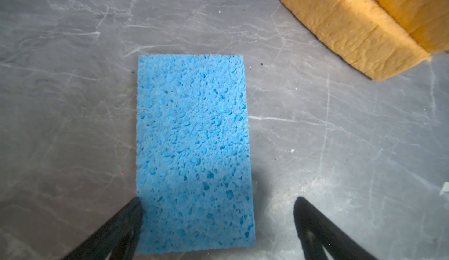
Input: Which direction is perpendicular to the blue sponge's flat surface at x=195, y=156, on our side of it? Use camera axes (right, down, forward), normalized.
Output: (0.09, -0.07, -0.99)
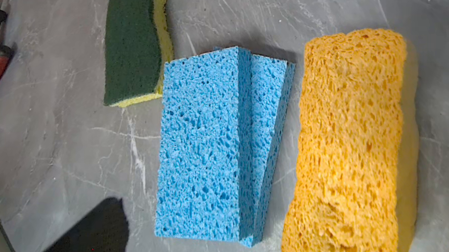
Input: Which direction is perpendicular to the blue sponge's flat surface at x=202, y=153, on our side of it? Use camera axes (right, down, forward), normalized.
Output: (-0.64, -0.03, -0.77)
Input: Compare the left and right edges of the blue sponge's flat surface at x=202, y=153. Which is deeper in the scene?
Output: left
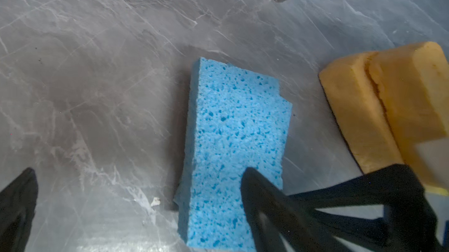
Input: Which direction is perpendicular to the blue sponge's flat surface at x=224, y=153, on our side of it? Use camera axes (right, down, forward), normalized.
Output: (0.59, -0.02, -0.81)
